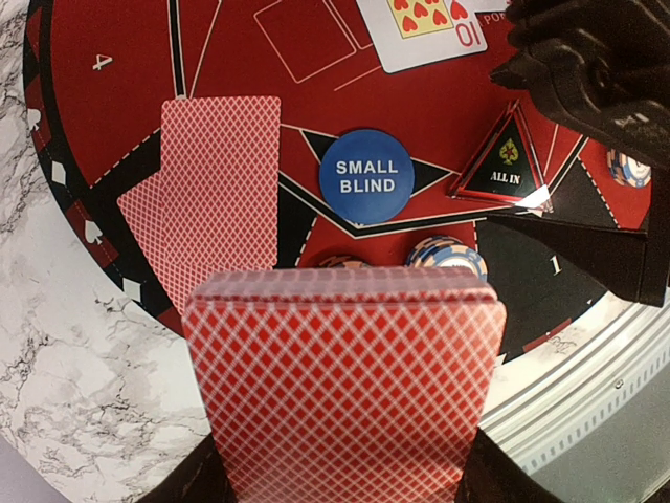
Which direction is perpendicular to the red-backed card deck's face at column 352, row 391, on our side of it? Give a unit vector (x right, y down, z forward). x=-0.01, y=0.27, z=-0.96
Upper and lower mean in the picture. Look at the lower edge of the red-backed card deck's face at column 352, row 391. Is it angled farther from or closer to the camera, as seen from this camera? farther
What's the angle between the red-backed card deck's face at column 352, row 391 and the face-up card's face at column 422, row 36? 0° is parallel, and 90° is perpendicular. 5 degrees
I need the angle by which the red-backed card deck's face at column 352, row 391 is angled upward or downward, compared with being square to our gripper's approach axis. 8 degrees up
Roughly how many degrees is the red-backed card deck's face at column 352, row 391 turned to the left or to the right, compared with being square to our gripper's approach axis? 1 degree right
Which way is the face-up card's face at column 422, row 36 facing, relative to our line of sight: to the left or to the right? right
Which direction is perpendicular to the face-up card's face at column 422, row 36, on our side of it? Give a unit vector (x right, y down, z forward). x=0.08, y=0.27, z=-0.96
